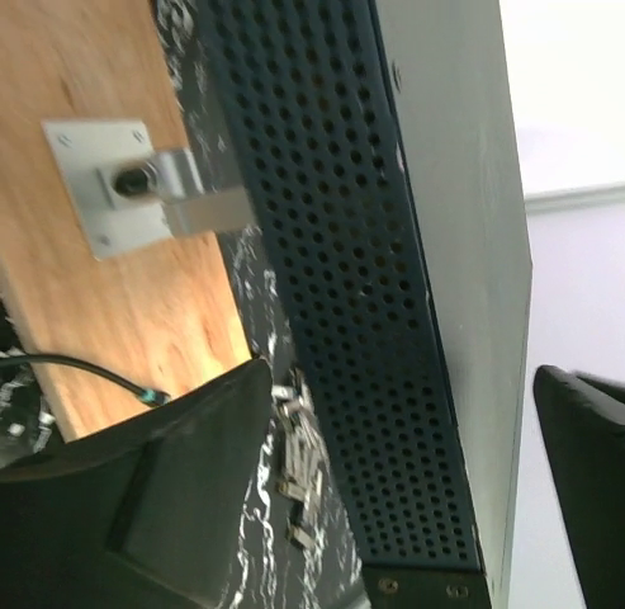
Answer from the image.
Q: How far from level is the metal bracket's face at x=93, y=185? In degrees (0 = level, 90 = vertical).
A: 1°
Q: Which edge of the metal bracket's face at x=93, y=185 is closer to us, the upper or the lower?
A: lower
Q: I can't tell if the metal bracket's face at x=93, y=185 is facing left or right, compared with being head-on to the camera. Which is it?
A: right
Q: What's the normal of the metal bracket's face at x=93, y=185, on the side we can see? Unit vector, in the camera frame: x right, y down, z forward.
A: (0.90, -0.10, -0.43)
